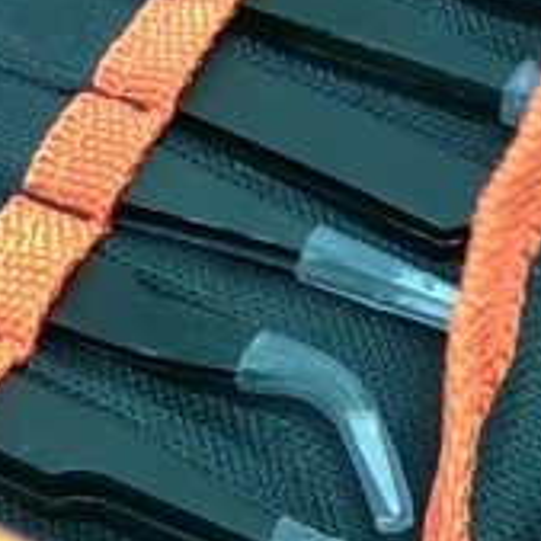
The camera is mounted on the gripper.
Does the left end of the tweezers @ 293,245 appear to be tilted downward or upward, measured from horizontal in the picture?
upward
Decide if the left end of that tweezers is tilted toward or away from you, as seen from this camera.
away from me
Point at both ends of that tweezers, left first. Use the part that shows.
129,181 and 454,307
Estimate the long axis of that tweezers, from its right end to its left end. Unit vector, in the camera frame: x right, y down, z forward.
x=-0.89, y=-0.35, z=0.30
